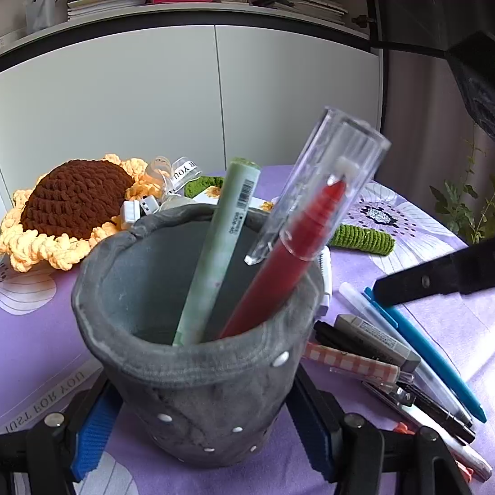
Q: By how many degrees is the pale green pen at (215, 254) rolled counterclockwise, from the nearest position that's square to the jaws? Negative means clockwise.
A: -18
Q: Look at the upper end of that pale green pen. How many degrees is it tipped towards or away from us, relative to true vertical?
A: 18 degrees away
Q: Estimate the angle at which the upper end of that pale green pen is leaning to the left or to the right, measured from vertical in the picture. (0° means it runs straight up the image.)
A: 19 degrees right
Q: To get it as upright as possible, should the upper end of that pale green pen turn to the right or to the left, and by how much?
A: turn it 24 degrees left
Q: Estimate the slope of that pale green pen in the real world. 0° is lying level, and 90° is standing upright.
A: 61 degrees
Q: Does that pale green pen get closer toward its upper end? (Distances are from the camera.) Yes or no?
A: yes
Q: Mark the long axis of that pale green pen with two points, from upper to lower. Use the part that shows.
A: (248, 161) and (182, 348)
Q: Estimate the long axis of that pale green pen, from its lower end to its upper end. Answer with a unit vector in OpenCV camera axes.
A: (0.35, -0.92, -0.19)
